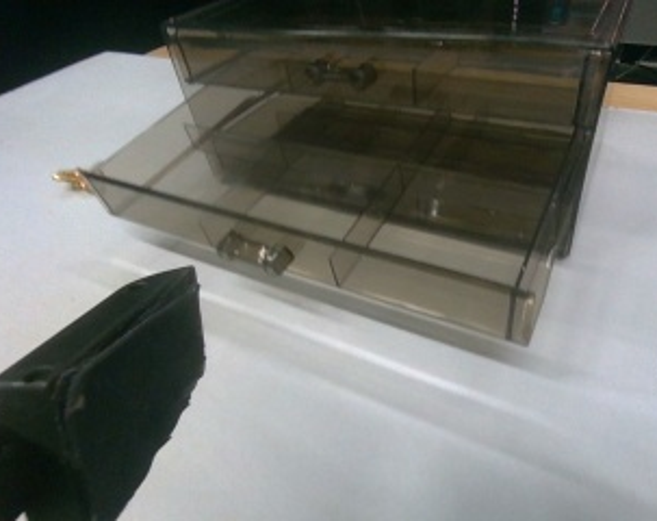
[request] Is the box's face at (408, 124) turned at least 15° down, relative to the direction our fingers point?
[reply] Yes.
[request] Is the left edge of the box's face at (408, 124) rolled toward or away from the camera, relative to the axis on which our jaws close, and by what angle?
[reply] Away by 26°.
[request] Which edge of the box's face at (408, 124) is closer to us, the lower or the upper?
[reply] Upper.
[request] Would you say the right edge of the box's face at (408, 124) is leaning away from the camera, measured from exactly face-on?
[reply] No.
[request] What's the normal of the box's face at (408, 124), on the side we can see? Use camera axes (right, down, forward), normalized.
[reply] x=-0.51, y=0.59, z=-0.62
